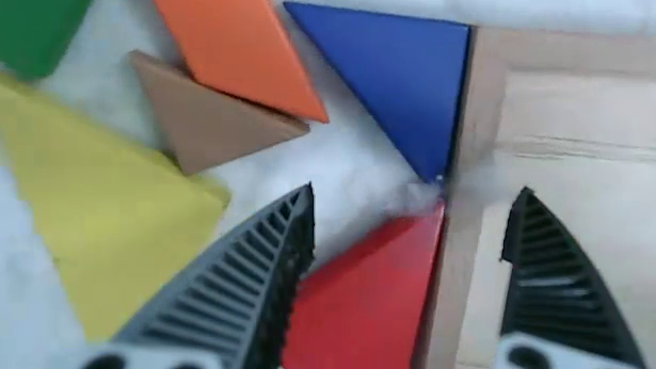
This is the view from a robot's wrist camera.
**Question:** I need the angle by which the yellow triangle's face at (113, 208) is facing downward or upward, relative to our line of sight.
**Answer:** down by 26°

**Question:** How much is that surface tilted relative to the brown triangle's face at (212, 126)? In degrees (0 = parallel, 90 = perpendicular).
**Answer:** 9°

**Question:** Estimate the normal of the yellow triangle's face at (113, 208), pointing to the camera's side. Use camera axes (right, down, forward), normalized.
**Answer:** [0.02, 0.38, -0.92]

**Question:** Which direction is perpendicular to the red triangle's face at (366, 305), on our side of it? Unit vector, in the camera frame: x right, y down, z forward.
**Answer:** [0.08, 0.39, -0.92]

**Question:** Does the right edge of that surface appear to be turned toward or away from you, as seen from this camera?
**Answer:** away

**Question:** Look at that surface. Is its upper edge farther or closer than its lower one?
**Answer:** closer

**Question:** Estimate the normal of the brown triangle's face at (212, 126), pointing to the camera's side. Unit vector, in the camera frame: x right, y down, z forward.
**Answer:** [-0.12, 0.41, -0.90]

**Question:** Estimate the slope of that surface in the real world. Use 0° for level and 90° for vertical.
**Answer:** 11°

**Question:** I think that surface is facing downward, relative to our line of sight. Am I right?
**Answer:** yes

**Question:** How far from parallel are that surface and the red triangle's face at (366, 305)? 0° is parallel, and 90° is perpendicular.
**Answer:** 12°

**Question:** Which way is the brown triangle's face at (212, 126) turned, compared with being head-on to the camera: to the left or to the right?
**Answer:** left

